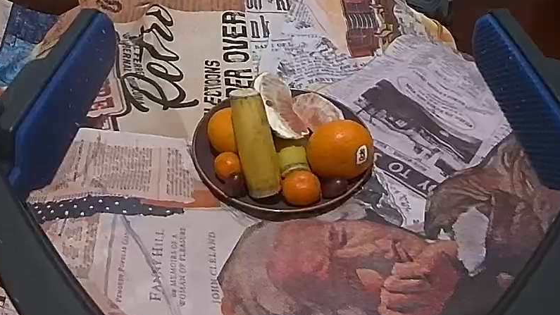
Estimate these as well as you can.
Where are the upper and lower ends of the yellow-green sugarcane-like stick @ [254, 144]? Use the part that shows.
[243, 89] and [266, 199]

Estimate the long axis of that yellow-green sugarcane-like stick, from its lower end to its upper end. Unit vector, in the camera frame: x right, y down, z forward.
(-0.20, -0.98, -0.07)

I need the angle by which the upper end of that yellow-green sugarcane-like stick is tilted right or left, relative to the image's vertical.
12° left.

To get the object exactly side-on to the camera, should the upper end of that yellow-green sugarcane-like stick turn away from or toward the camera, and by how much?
Turn it 2° away from the camera.

